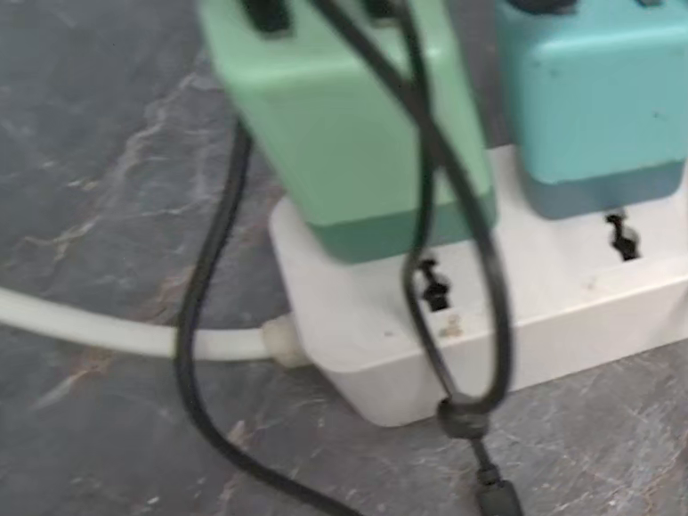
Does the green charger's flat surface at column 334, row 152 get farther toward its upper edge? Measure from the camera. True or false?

false

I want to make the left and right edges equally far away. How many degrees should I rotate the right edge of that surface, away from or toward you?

turn it toward me by 3°

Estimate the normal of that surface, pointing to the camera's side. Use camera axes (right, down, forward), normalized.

[0.06, 0.72, -0.69]

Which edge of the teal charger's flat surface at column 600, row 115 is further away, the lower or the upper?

lower

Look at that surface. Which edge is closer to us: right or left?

left

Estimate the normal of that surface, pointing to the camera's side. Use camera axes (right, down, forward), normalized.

[0.14, 0.76, -0.64]

